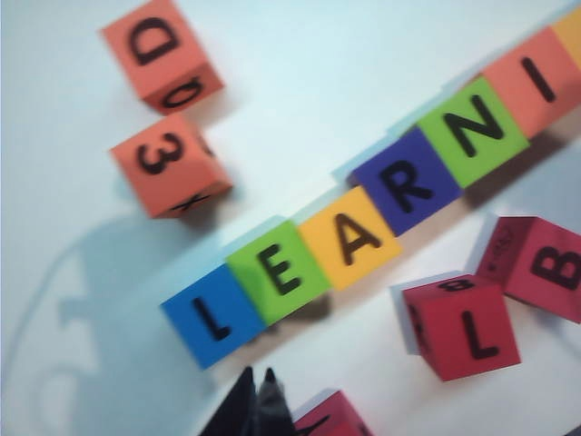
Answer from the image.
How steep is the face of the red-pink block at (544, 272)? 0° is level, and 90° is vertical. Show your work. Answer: Normal (right, down, forward): (-0.05, 0.01, -1.00)
Up: (-0.05, 0.02, -1.00)
Result: 1°.
